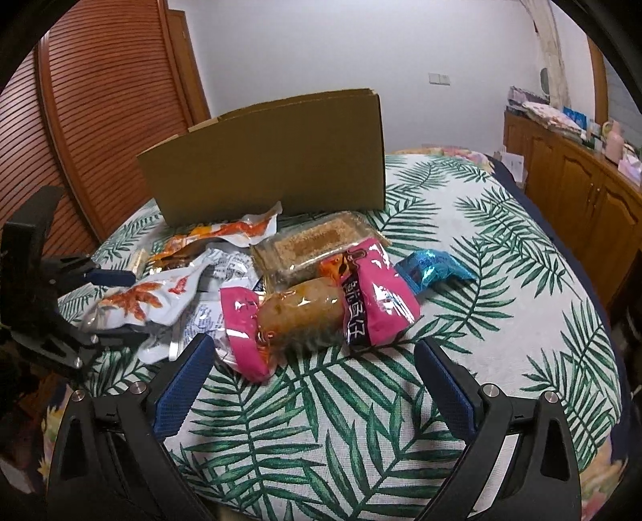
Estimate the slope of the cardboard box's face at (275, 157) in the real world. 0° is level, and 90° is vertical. 87°.
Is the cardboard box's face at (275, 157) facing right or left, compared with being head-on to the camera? Left.
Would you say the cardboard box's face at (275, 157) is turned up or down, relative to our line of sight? Down.
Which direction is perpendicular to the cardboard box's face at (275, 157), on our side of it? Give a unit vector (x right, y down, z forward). x=-0.15, y=0.69, z=-0.71
